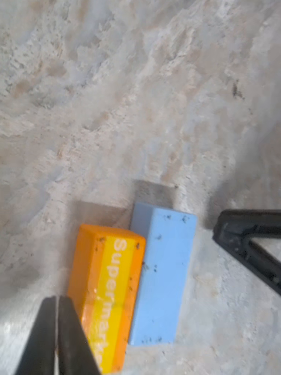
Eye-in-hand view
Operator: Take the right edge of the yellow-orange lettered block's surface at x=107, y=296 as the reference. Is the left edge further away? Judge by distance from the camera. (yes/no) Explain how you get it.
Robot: Normal (right, down, forward): x=0.64, y=0.12, z=-0.76
Result: No.
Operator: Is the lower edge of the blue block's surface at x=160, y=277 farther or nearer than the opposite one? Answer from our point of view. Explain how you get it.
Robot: Normal (right, down, forward): x=0.66, y=0.12, z=-0.75
Result: Farther.
